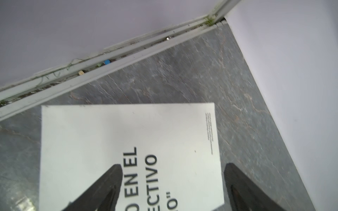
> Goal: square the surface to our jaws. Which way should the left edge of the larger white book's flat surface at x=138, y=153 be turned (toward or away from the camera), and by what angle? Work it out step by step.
Normal (right, down, forward): x=0.43, y=-0.12, z=-0.89
Line between the fingertips: x=1.00, y=0.00, z=0.00
Result: turn it away from the camera by 26°
